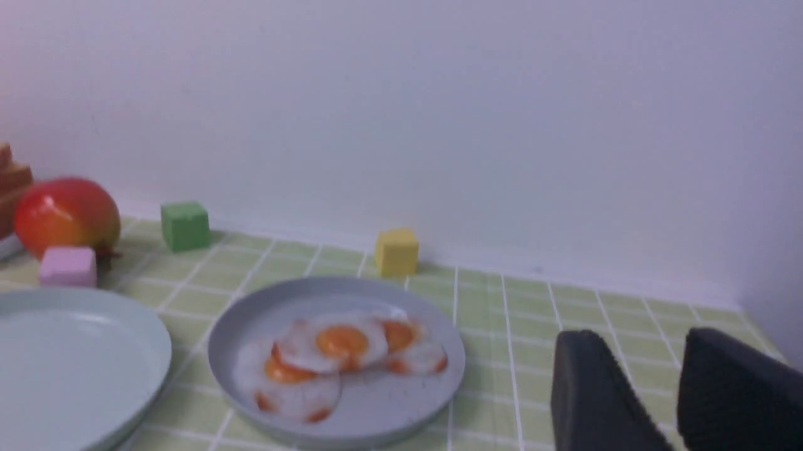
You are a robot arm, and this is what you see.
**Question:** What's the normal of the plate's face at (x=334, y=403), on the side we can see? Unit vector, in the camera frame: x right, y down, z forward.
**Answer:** [0.15, -0.89, -0.43]

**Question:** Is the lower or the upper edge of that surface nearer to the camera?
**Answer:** lower

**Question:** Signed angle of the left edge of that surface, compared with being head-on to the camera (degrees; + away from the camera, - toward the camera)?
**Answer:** -7

